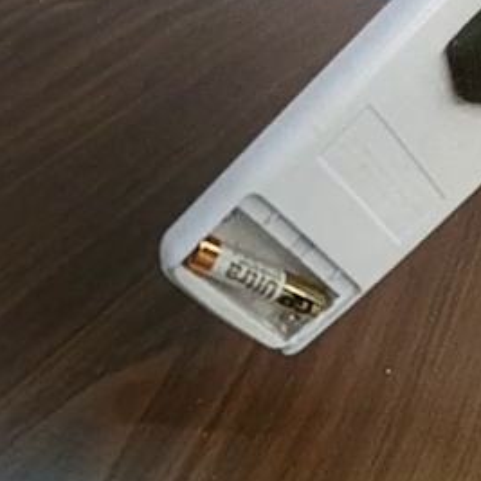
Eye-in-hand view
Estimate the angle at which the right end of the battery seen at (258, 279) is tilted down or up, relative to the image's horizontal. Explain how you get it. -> Ends: right (326, 309); left (190, 249)
Result: 24° down
